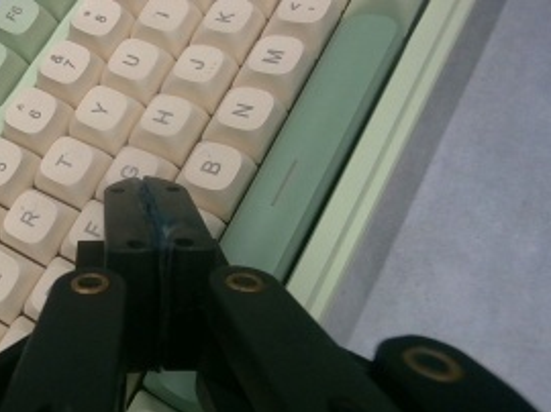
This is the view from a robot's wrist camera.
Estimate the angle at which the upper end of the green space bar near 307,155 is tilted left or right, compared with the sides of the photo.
Right by 28°.
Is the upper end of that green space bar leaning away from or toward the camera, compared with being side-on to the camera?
Away.
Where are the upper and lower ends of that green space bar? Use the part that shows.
382,15 and 245,270
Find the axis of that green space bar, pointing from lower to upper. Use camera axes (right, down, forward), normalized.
[0.41, -0.81, 0.42]
